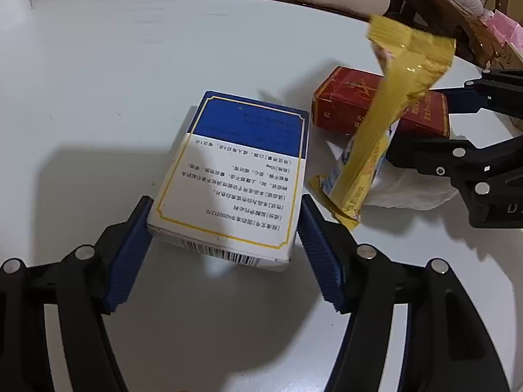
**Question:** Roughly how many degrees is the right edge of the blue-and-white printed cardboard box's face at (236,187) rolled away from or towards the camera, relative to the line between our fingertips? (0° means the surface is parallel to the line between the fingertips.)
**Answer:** 1 deg away

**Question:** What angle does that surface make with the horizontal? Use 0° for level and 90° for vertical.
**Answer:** 3 deg

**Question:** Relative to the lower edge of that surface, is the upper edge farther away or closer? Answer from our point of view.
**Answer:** farther away

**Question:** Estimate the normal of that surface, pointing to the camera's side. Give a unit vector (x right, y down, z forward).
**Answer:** [0.14, -0.41, -0.90]

